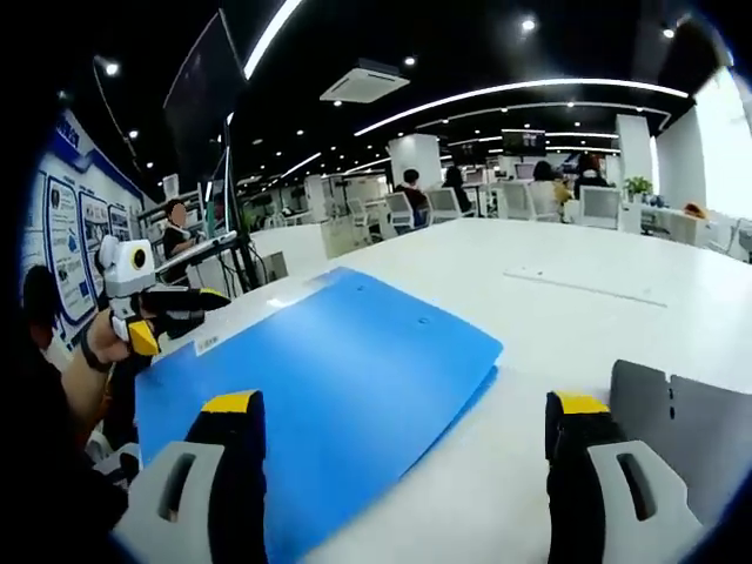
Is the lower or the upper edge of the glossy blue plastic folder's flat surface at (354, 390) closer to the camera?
The lower edge
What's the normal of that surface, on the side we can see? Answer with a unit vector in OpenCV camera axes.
(-0.06, -0.80, -0.60)
